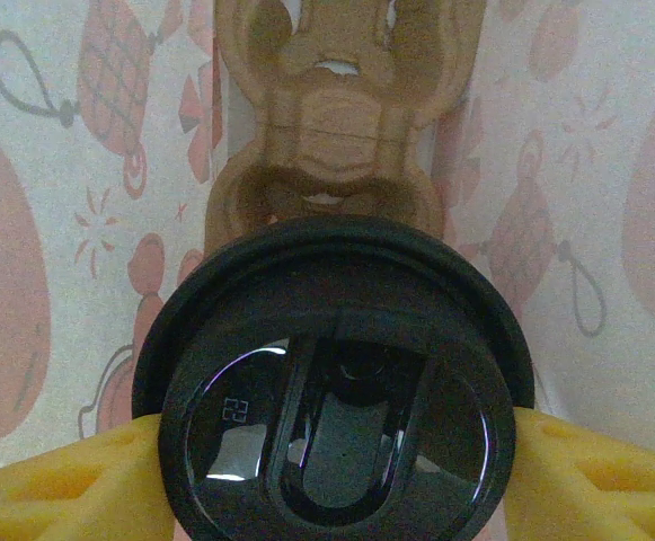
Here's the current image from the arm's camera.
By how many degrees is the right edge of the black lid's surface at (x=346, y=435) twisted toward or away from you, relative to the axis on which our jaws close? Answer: 2° away
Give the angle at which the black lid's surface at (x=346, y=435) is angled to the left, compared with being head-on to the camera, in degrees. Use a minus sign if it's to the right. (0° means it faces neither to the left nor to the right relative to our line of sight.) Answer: -4
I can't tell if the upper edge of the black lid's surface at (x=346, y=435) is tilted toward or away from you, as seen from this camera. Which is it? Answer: toward
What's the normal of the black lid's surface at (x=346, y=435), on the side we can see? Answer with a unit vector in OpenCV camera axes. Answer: (0.02, 0.26, -0.96)
